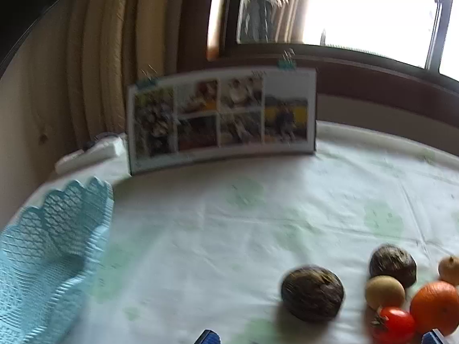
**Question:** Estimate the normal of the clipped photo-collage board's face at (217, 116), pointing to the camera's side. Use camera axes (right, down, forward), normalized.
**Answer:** (0.00, 0.12, -0.99)

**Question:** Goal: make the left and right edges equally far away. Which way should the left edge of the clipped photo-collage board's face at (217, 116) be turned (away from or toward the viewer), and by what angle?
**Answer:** Turn it 3 degrees toward the viewer

